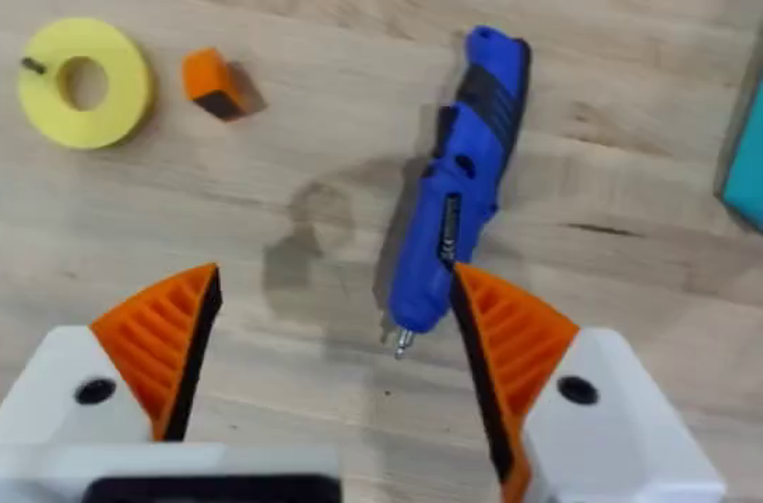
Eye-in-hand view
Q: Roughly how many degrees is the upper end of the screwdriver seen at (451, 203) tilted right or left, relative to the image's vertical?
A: 20° right
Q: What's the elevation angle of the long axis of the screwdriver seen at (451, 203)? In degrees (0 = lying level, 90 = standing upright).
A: 3°
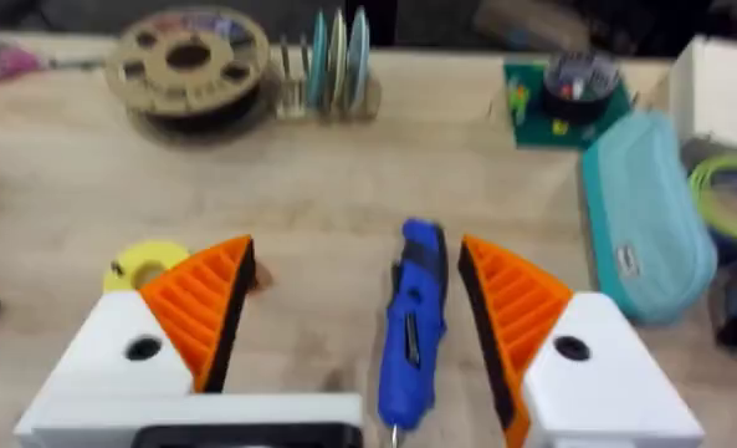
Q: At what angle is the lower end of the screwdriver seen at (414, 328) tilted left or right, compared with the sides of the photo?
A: 8° left
